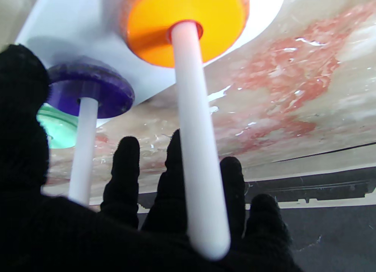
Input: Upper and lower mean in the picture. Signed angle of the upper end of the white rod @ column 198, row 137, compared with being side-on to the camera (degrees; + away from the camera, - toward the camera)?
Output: 18
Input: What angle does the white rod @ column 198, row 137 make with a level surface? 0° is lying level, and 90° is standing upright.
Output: 84 deg
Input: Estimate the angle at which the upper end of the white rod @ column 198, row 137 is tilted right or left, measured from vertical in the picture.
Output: 8 deg left
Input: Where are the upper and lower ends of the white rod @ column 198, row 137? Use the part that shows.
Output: column 182, row 22 and column 214, row 259
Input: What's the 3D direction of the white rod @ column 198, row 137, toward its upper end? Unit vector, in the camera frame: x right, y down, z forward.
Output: x=-0.11, y=-0.96, z=0.25
